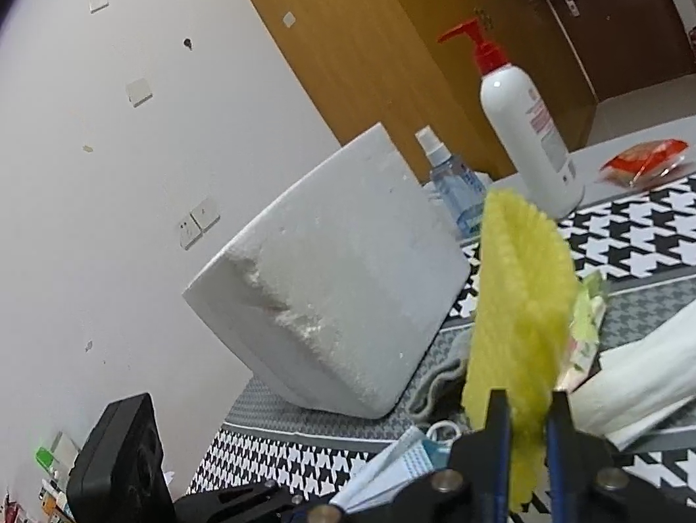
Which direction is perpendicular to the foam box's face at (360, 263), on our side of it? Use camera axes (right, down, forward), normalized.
x=0.55, y=-0.19, z=-0.82
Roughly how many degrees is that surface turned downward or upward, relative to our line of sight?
13° up
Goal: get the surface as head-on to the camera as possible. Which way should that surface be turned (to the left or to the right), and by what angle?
turn it 36° left
